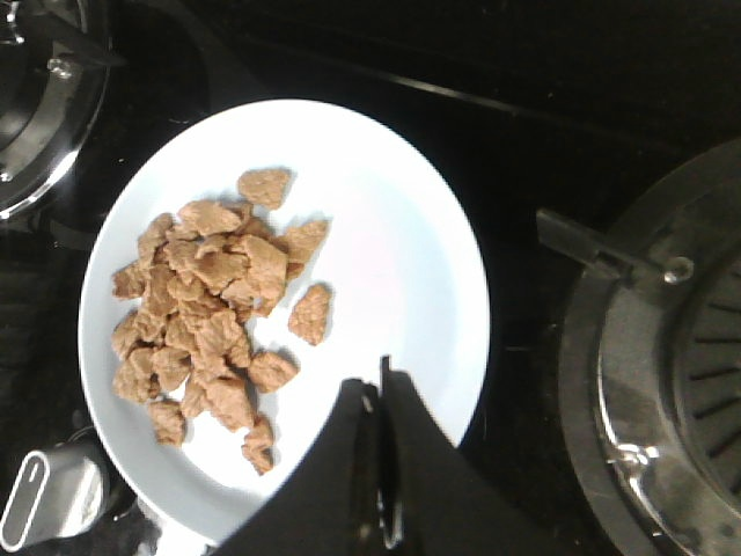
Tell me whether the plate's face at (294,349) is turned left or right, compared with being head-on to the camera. left
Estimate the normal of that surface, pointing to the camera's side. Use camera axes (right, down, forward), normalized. x=-0.22, y=-0.05, z=-0.97
